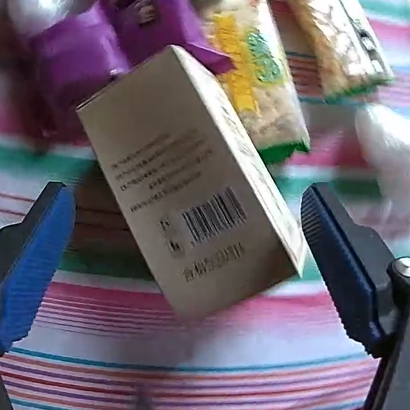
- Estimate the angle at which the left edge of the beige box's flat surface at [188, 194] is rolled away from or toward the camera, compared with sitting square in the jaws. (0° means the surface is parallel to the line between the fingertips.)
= away from the camera by 19°
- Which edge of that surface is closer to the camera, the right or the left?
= the right edge
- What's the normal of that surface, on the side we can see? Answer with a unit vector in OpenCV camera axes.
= (-0.28, 0.10, -0.95)
